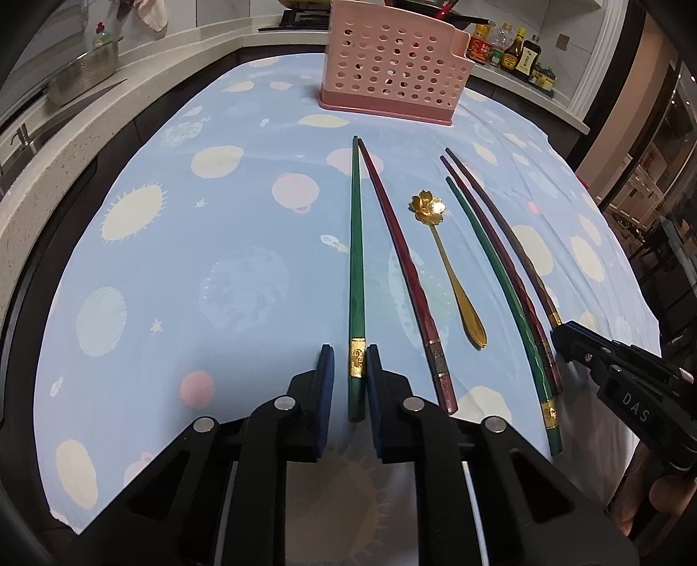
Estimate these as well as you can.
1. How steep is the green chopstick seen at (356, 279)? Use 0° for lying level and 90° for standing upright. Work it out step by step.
Ends: upper (355, 136); lower (356, 421)
Axis, lower to upper (right, down, forward): x=0.01, y=-0.85, z=0.52
Up: x=0.14, y=-0.51, z=-0.85
Result: 0°
